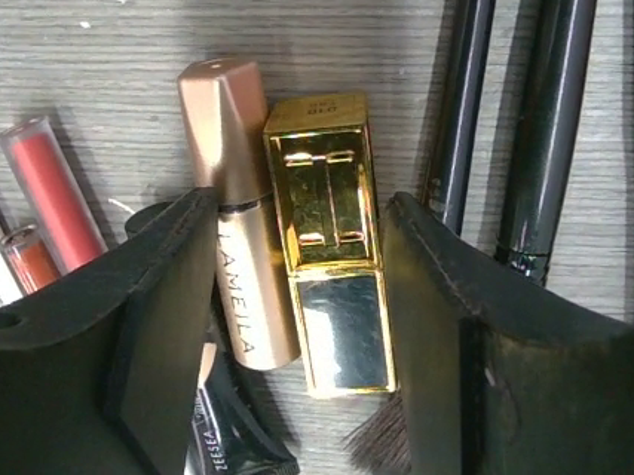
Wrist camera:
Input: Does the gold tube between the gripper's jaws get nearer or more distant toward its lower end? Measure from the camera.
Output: more distant
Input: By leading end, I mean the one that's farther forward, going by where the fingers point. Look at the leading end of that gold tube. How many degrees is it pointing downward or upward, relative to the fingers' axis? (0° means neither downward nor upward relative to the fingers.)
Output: 54 degrees upward
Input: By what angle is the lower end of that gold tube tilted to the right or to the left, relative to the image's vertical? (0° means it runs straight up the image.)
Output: 6 degrees to the right
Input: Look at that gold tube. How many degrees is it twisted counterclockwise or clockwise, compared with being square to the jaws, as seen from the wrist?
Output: 8 degrees counterclockwise
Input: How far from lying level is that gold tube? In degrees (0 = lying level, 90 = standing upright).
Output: 6 degrees
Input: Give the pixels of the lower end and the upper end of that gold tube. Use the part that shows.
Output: [351, 395] and [318, 96]
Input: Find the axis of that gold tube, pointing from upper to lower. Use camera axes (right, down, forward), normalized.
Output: [0.11, 0.91, 0.40]
